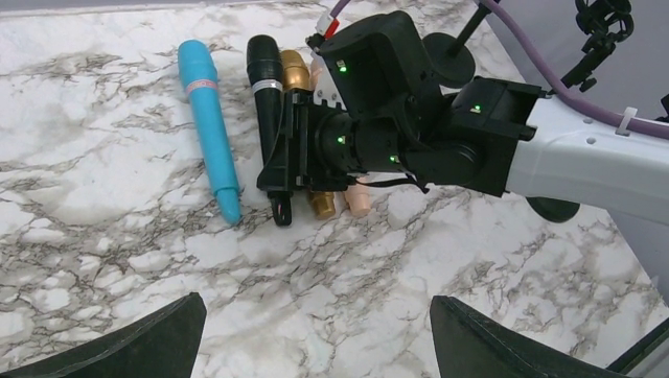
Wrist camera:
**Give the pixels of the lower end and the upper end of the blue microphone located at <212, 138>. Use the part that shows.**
<234, 223> and <188, 40>

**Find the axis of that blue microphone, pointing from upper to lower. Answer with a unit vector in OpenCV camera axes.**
[0.28, 0.90, -0.34]

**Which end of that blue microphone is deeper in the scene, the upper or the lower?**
Upper.

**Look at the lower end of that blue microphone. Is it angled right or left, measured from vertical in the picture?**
Right.

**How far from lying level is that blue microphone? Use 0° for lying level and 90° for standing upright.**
3 degrees.

